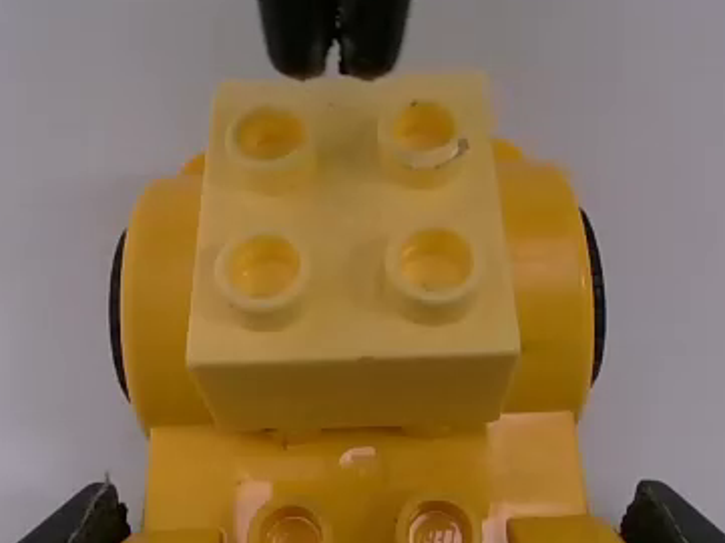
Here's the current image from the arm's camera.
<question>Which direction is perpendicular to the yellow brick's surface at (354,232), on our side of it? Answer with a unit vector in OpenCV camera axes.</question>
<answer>[-0.01, -0.38, -0.92]</answer>
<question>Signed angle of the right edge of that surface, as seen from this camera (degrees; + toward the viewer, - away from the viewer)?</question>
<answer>1</answer>
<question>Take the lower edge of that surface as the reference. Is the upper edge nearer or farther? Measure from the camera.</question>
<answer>farther</answer>
